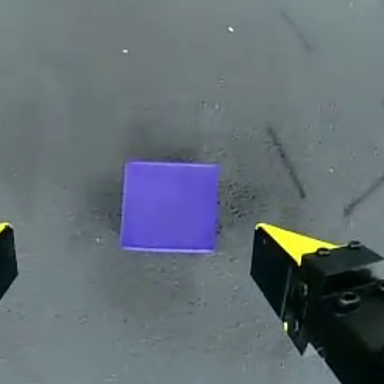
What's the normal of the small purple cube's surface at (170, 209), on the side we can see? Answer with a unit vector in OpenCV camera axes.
(0.10, -0.12, -0.99)
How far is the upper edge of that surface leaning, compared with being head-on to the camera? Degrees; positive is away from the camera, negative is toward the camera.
4
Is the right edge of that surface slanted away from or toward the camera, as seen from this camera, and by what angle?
2 deg away from the camera
